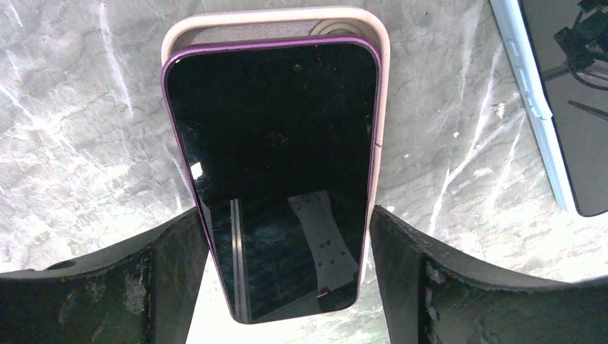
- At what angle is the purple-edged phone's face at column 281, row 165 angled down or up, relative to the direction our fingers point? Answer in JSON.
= {"direction": "up", "degrees": 19}
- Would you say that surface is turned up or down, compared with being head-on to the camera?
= Down
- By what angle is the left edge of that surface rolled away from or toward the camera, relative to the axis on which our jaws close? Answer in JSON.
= {"direction": "toward", "degrees": 6}
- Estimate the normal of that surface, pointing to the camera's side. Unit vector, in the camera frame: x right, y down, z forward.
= (0.11, 0.52, -0.85)
